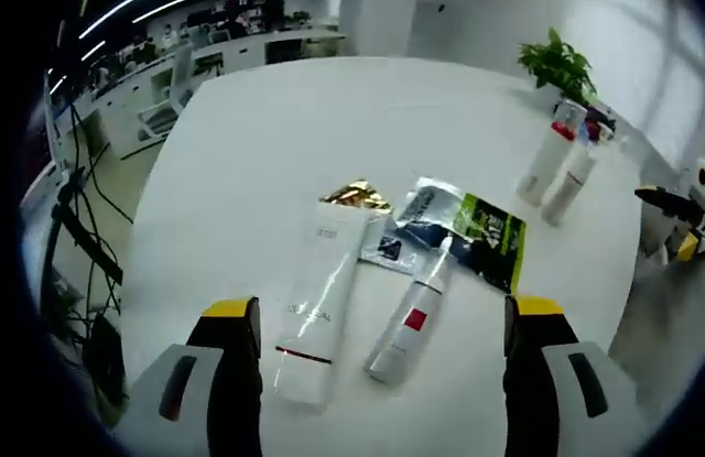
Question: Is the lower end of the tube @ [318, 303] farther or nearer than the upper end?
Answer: nearer

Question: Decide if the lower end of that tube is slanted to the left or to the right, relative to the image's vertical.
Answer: to the left

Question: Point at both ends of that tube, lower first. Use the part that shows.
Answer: [299, 402] and [342, 203]

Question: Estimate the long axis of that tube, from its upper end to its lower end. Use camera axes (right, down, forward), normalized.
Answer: [-0.13, 0.71, -0.70]

